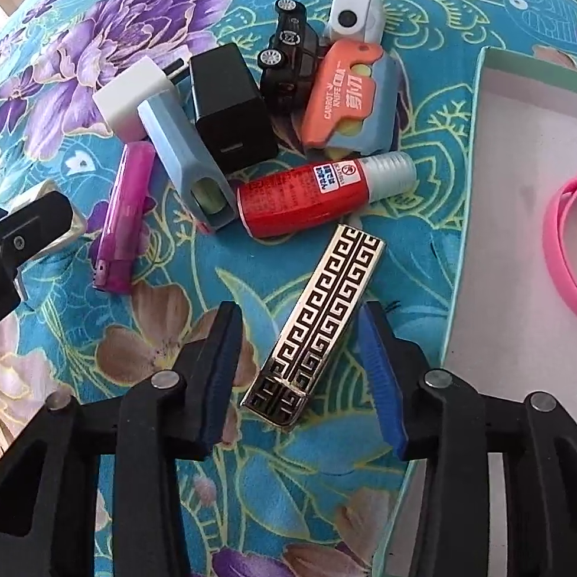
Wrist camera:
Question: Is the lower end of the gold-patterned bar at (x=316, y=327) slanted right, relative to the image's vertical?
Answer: no

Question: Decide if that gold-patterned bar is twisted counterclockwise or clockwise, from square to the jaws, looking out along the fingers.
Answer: clockwise

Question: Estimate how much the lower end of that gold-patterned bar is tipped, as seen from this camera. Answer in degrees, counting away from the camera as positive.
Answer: -3

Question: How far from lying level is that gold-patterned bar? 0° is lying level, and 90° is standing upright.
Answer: 1°

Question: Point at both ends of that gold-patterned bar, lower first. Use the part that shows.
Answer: (x=265, y=420) and (x=363, y=230)

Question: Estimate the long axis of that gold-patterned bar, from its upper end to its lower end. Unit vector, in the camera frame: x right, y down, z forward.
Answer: (-0.46, 0.88, -0.12)

